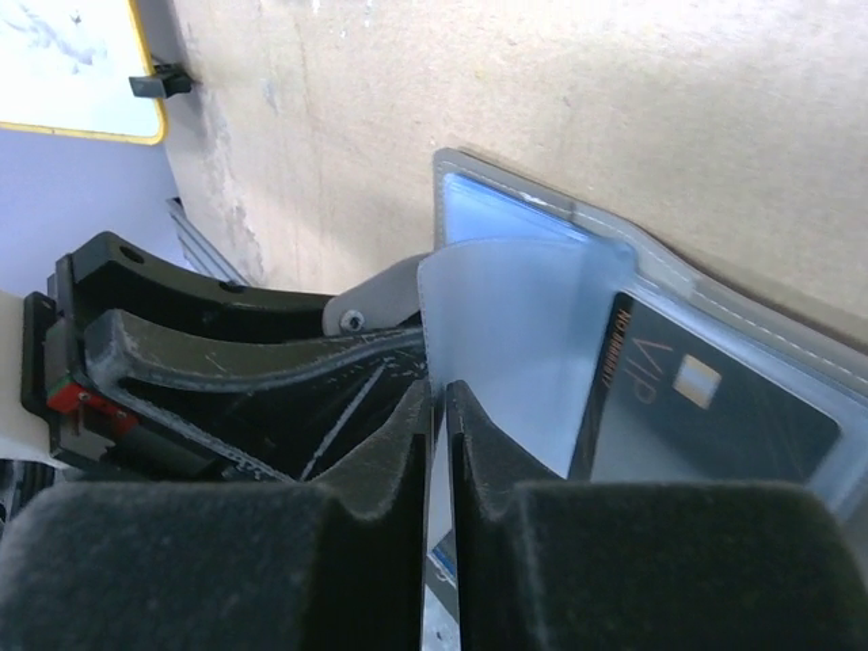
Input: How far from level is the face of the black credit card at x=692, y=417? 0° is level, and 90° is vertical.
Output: 5°
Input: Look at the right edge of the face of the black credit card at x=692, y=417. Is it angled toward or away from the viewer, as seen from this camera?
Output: toward the viewer
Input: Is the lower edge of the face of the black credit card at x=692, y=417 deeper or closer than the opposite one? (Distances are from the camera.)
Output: deeper
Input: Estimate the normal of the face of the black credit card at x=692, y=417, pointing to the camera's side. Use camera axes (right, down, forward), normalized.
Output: [-0.81, 0.28, -0.51]
